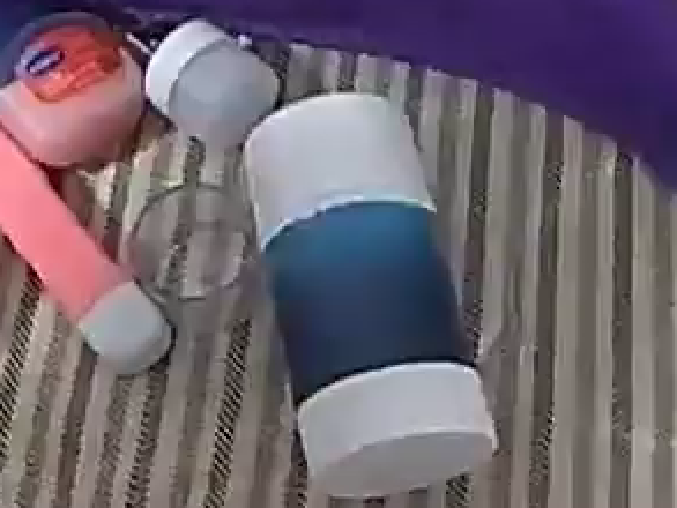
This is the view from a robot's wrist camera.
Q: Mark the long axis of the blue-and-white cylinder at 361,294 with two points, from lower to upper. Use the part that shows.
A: 414,491 and 311,95
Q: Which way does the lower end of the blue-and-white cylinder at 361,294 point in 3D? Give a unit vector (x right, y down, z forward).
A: [0.21, 0.87, -0.44]
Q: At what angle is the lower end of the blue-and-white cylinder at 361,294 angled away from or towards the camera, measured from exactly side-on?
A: 25° towards
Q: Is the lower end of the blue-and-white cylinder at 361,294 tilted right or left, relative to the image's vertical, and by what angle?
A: 15° right
